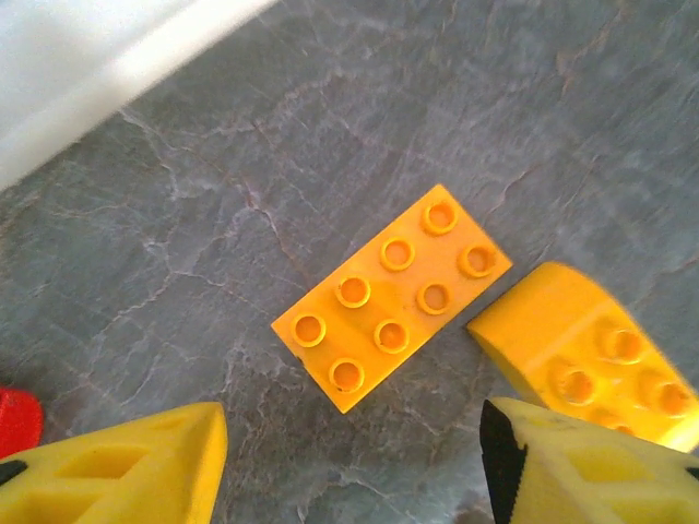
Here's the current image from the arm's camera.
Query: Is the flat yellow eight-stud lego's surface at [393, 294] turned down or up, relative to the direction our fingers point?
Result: Up.
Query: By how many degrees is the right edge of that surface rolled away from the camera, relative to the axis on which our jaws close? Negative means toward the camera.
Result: 2
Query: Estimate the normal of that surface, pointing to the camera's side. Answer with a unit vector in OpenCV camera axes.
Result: (0.02, -0.14, -0.99)
